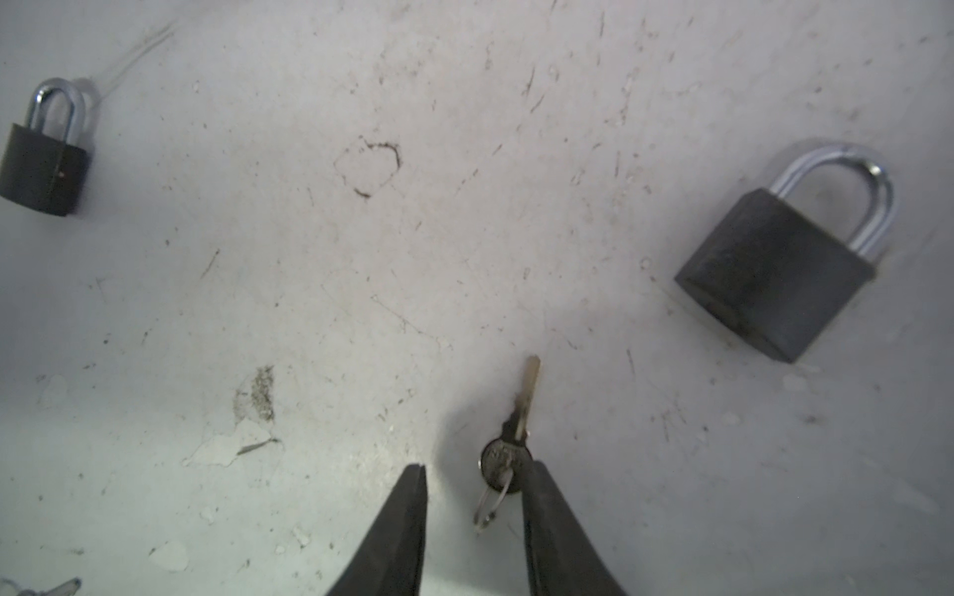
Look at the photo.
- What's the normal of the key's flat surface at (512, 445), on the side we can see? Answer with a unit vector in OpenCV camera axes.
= x=-0.23, y=-0.05, z=-0.97
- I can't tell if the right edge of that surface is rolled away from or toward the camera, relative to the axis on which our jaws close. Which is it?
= Toward the camera.
